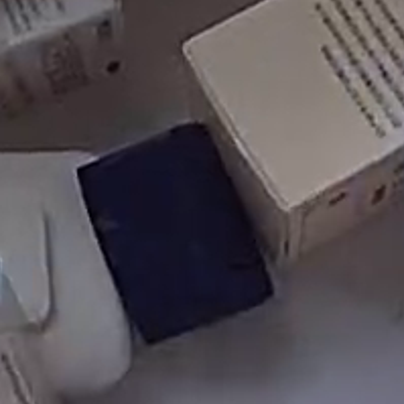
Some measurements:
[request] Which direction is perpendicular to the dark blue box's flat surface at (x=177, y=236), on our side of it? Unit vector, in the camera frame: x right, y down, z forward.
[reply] [0.00, -0.22, -0.98]
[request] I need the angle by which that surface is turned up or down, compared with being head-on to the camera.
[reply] Up by 11 deg.
